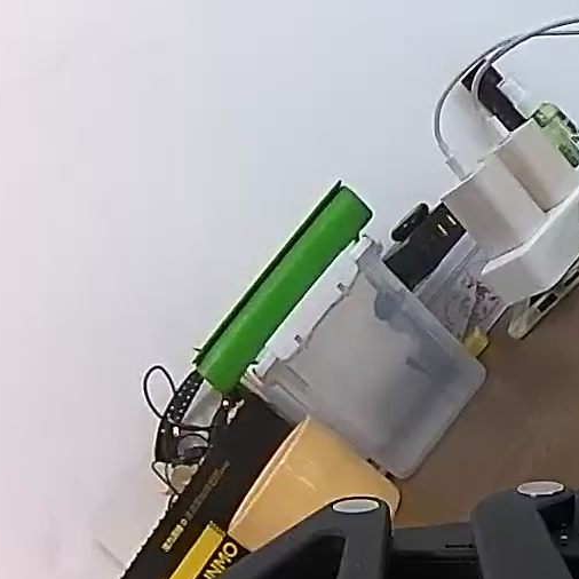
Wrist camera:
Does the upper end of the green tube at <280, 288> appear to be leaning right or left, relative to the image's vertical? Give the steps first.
Ends: upper <358, 197>; lower <206, 383>
Result: Right
